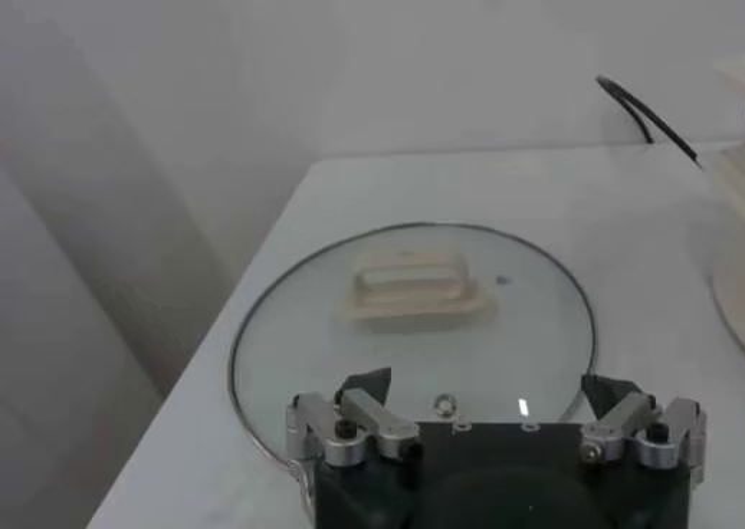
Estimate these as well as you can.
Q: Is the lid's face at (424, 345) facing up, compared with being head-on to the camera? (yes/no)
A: Yes
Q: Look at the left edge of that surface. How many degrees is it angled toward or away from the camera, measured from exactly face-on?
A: Away by 9°
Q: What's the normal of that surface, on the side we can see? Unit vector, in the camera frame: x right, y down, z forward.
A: [-0.18, -0.78, -0.60]
